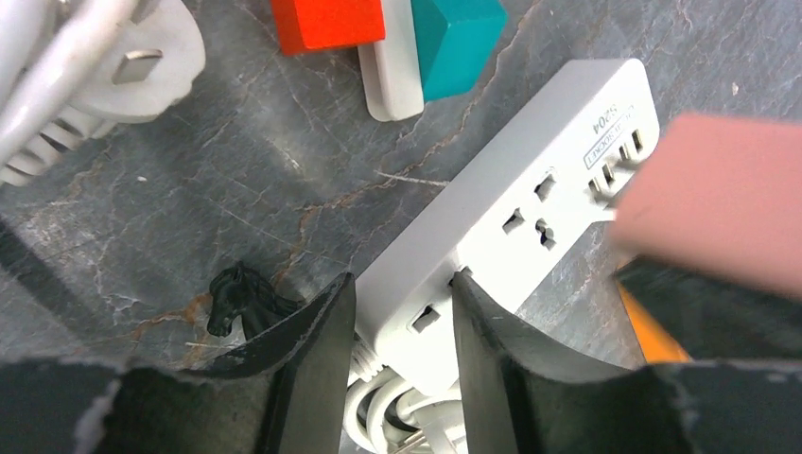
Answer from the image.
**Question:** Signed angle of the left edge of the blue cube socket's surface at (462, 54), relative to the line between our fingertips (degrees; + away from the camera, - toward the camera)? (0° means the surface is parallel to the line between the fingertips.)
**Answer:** -27

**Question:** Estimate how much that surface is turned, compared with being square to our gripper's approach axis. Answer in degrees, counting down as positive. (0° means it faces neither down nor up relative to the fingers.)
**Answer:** 17

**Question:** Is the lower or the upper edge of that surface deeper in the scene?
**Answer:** The lower edge.

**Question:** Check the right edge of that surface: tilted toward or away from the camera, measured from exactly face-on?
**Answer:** Away from the camera.

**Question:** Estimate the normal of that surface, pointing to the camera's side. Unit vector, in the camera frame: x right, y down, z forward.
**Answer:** [0.45, 0.82, -0.35]

